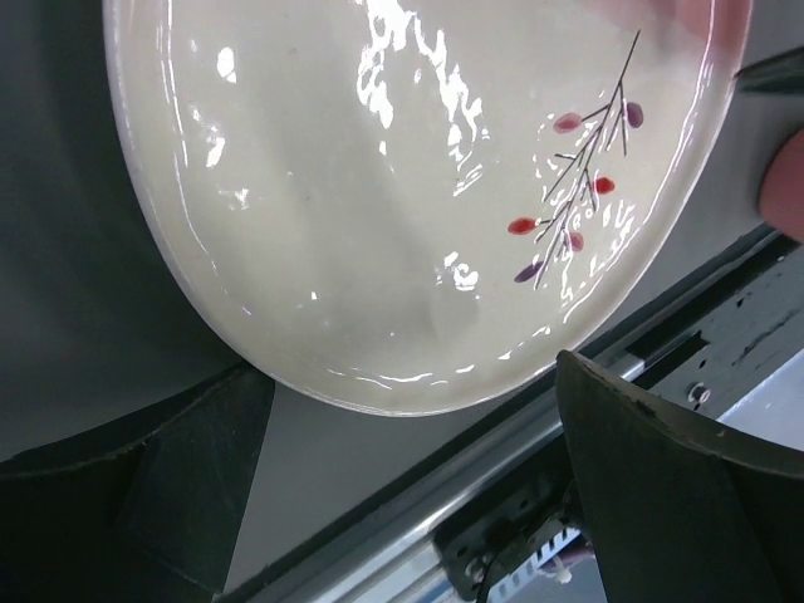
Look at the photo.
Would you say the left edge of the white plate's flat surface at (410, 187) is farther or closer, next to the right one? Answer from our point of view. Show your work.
Normal (right, down, forward): x=0.52, y=0.43, z=-0.74
Result: closer

